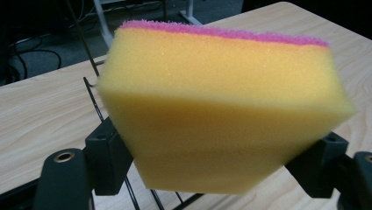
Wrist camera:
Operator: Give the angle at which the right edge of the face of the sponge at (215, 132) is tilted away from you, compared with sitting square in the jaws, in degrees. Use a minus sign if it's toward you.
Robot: -3
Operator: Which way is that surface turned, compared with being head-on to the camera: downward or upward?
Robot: down
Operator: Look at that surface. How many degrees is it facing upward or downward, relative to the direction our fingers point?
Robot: 36° down
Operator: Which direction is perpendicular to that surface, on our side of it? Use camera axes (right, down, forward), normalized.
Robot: [-0.06, 0.80, -0.60]
